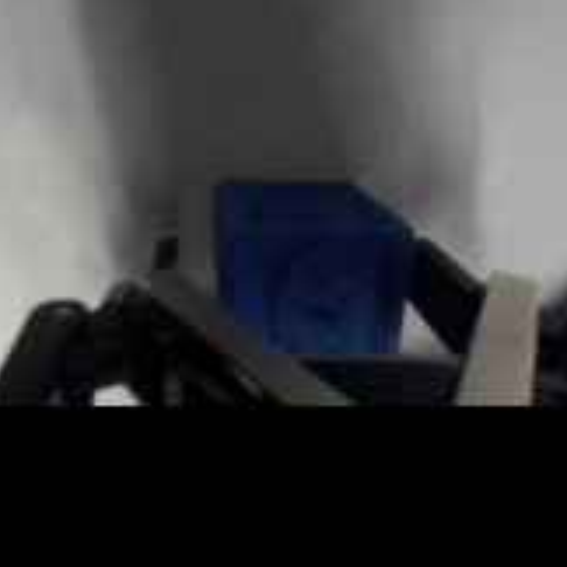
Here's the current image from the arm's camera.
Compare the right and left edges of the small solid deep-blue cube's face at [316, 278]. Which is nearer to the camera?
left
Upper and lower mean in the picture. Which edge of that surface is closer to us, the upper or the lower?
upper
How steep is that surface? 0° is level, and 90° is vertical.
2°
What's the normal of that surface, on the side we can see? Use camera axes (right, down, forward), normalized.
x=0.14, y=0.42, z=-0.90
